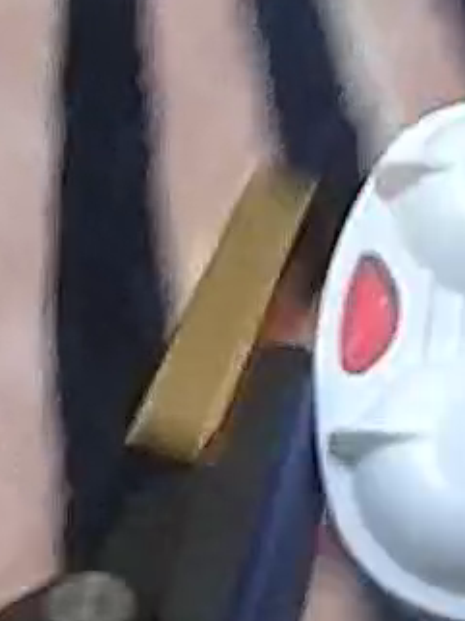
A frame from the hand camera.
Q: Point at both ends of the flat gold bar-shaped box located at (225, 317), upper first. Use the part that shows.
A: (289, 171) and (164, 463)
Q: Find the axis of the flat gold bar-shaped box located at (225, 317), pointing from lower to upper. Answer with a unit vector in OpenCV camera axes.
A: [0.31, -0.72, 0.62]
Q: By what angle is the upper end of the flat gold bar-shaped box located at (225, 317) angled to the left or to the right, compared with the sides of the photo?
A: 23 degrees right
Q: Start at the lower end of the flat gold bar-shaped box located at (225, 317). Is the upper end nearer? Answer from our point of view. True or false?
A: false
